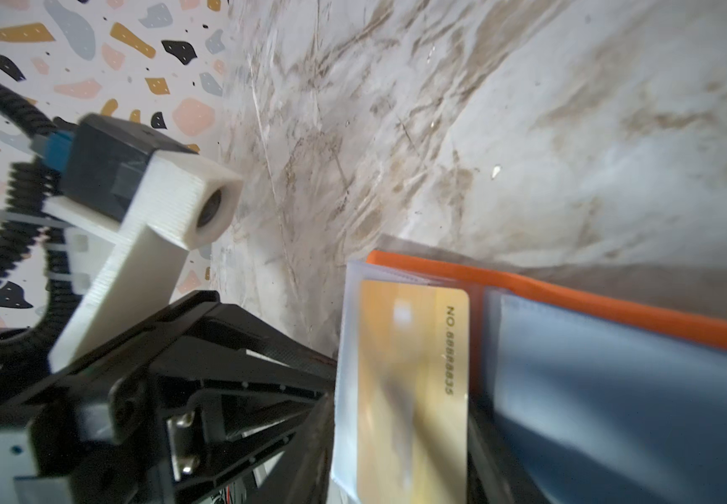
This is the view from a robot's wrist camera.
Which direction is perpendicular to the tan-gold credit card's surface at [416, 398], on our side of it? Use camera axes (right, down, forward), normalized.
x=-0.80, y=-0.04, z=-0.60
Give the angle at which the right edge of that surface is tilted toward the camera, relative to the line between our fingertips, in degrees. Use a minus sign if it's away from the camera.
46
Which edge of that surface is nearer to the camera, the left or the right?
right
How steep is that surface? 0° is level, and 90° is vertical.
3 degrees
